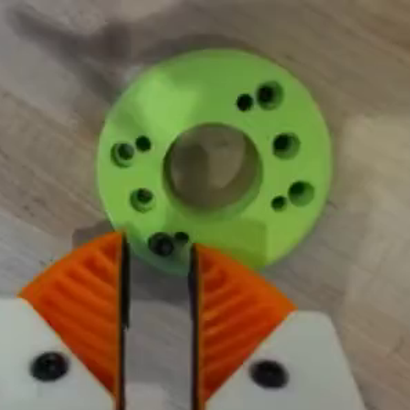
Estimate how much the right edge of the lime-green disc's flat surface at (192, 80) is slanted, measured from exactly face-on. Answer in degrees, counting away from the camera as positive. 0
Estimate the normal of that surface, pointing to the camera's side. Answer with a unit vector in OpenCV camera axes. (0.03, 0.19, -0.98)
